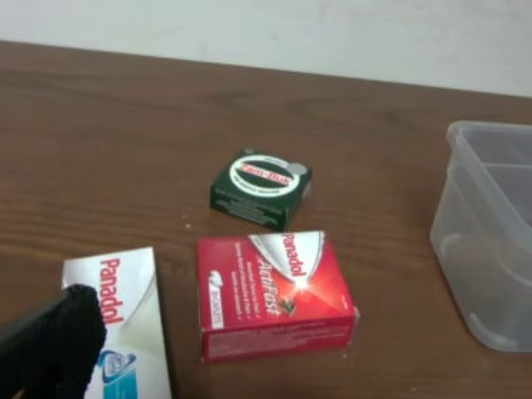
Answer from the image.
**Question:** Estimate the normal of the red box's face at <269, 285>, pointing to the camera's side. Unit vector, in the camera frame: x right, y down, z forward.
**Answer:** x=0.08, y=-0.76, z=-0.65

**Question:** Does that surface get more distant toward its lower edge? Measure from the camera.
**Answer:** no

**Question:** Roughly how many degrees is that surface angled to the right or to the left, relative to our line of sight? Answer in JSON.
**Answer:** {"direction": "right", "degrees": 6}

